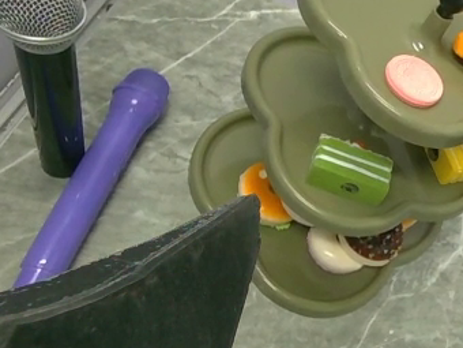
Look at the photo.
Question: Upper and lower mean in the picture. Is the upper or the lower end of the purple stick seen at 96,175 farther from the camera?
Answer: the upper end

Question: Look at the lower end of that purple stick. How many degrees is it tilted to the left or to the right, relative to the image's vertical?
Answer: 29° to the left

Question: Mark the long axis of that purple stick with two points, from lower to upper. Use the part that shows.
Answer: 31,292 and 155,71

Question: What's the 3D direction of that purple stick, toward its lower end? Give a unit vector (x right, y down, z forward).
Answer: x=-0.32, y=0.85, z=-0.41

